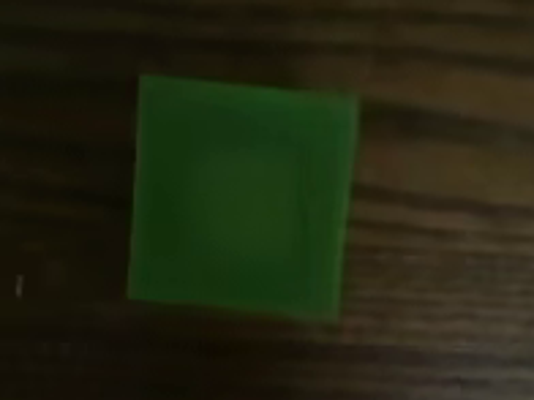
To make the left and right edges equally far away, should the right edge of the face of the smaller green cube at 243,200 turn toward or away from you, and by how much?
turn it 2 degrees away from me

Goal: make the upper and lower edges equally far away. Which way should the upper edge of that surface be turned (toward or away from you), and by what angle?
turn it 5 degrees toward me

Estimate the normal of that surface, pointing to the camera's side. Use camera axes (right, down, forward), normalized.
(-0.01, -0.08, -1.00)

